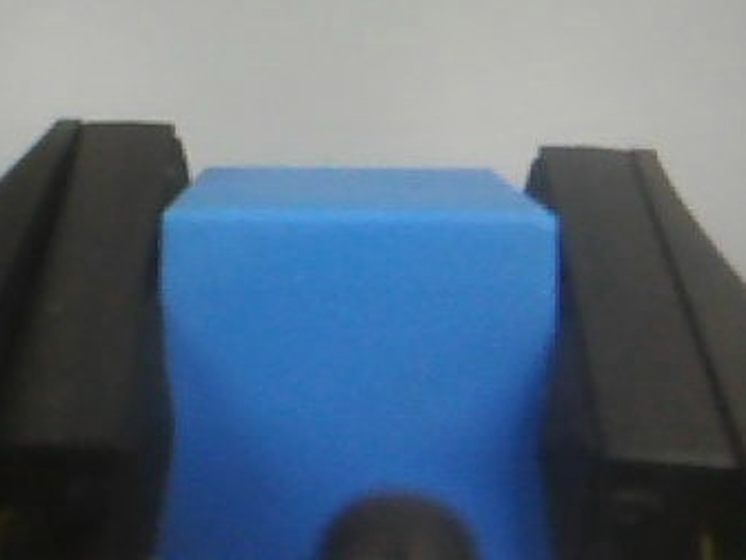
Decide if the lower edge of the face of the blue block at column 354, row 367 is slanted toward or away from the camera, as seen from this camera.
away
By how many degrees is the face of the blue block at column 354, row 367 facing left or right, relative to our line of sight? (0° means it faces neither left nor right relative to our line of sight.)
0°
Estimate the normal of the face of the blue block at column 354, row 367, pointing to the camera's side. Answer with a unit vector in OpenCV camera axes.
(0.02, 0.21, -0.98)
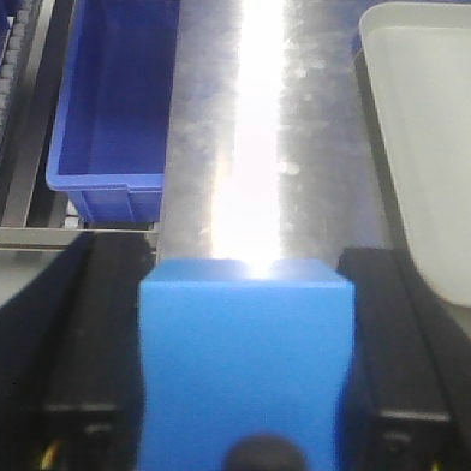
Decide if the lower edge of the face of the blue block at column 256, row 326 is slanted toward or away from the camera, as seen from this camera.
away
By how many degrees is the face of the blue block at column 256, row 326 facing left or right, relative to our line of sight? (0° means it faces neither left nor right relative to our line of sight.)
6° right
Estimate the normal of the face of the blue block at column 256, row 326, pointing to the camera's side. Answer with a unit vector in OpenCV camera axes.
(0.06, 0.37, -0.93)
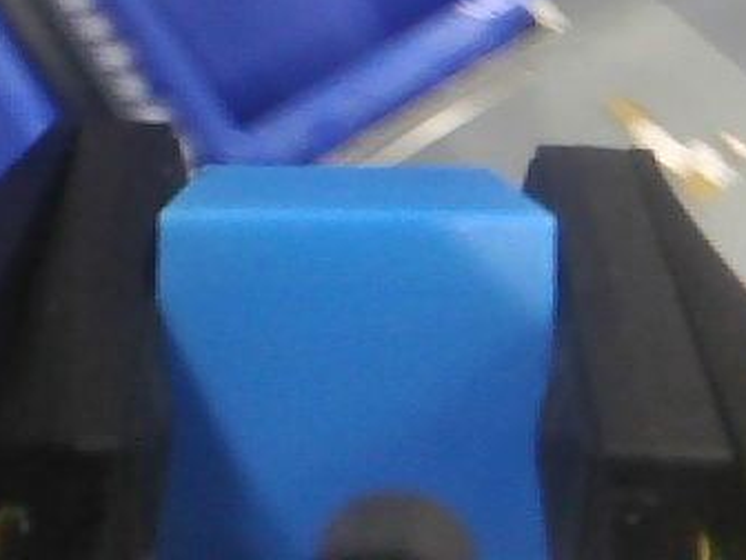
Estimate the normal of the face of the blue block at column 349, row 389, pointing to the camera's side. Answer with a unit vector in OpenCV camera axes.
(0.07, 0.33, -0.94)
